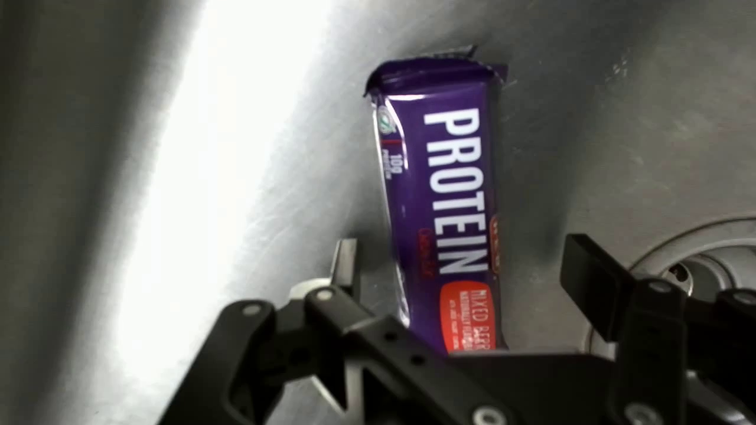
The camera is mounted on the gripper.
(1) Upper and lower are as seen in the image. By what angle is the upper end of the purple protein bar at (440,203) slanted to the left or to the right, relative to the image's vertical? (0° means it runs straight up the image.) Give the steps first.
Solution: Ends: upper (432,56); lower (448,351)
Result: 3° left.
